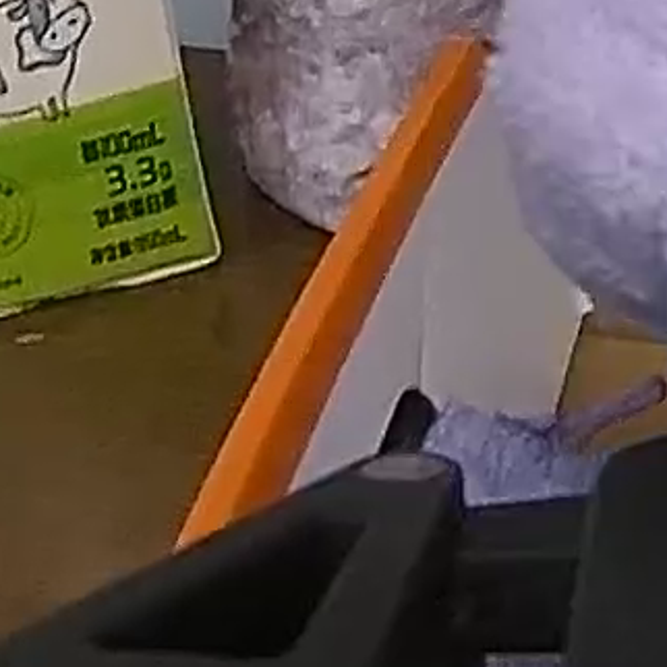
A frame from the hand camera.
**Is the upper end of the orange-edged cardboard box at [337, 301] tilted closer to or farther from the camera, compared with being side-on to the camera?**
farther

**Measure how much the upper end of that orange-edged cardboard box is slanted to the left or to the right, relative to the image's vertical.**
right by 27°

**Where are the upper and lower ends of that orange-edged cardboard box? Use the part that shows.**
[478, 39] and [210, 567]

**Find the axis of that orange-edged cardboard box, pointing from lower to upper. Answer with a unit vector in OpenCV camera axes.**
(0.32, -0.60, 0.74)

